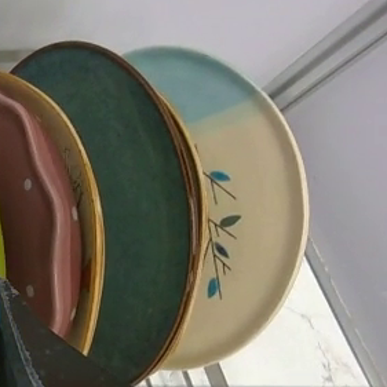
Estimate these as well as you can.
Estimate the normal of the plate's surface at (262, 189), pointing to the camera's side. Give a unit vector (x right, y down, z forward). (-0.44, -0.03, -0.90)
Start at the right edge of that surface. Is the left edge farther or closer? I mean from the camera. Farther
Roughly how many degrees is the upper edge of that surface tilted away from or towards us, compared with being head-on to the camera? 2° away
